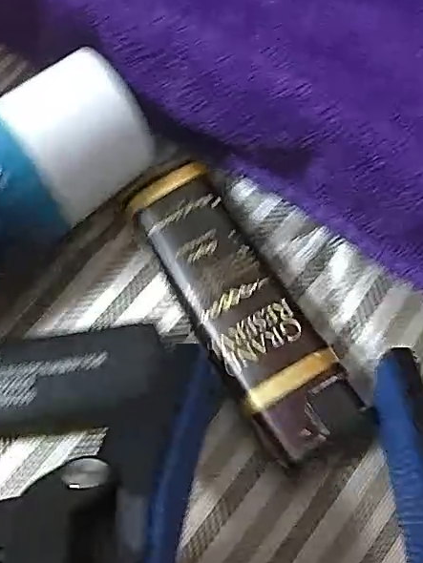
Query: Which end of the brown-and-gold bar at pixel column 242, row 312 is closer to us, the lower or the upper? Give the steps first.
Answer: Ends: upper column 157, row 176; lower column 331, row 446
Axis, lower to upper (right, down, forward): [-0.49, -0.78, 0.39]
Result: lower
